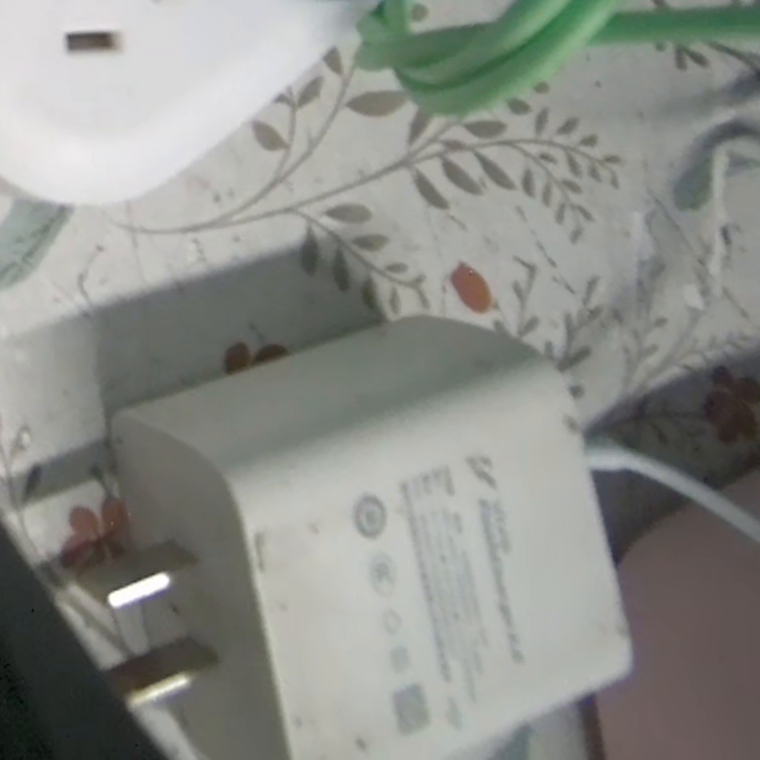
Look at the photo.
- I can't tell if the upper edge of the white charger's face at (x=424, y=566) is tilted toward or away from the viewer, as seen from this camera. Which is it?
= toward
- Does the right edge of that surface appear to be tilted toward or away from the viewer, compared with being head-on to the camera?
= away
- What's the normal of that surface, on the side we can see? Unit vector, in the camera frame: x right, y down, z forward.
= (0.75, 0.18, -0.64)
